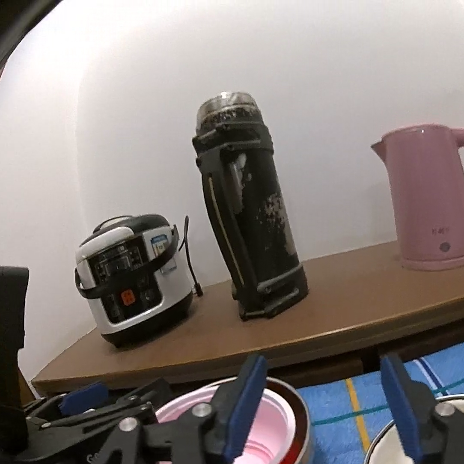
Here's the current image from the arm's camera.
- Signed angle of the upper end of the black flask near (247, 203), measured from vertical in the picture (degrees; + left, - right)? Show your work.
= Ends: upper (223, 92); lower (278, 314)
Result: 14
